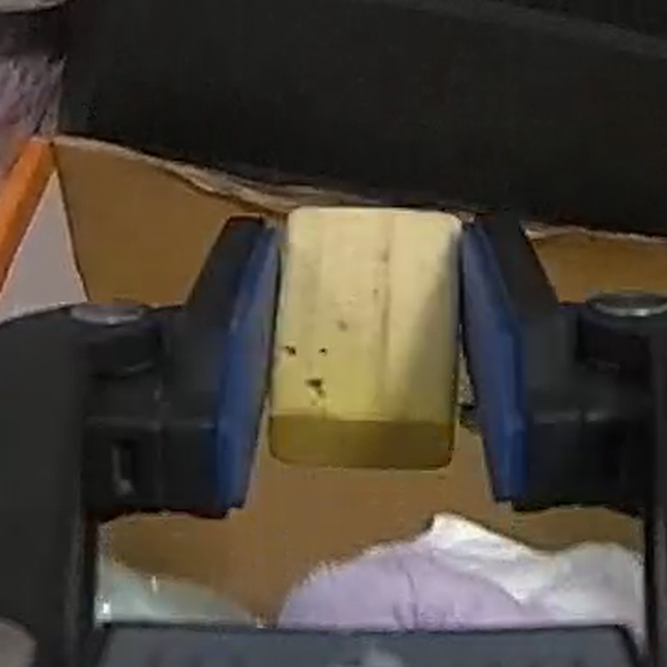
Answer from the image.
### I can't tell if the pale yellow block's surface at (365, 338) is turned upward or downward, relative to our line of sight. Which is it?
upward

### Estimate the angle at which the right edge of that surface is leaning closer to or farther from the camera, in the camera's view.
farther from the camera by 1°

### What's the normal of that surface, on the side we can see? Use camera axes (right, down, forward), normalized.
[-0.01, -0.21, -0.98]

